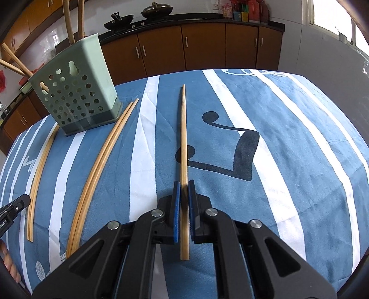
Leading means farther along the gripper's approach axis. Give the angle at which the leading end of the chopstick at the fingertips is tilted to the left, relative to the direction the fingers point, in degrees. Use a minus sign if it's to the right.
1

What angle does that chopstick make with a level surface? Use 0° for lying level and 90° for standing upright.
0 deg.

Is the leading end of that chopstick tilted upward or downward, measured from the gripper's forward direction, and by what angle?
Up by 37 deg.

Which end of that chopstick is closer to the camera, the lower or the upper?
Lower.

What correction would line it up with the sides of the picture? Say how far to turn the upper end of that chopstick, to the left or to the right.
0 deg.

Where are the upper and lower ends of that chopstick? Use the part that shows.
x=183, y=84 and x=184, y=260

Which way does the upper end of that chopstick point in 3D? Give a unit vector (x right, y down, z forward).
[-0.01, -0.78, 0.62]

